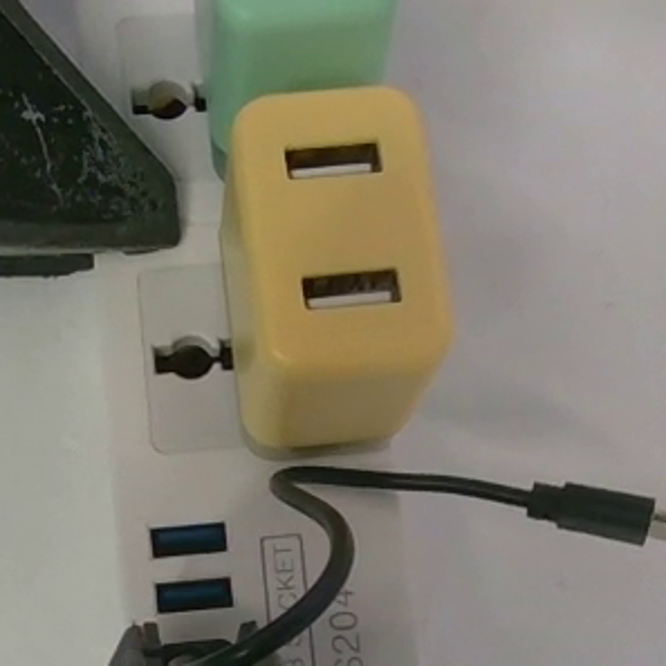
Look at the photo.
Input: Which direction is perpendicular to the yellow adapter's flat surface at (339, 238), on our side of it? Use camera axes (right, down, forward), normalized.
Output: (0.08, -0.29, -0.95)
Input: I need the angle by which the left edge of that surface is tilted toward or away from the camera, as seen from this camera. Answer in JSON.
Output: {"direction": "toward", "degrees": 5}
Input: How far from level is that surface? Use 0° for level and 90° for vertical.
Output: 6°
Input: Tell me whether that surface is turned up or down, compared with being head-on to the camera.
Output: up
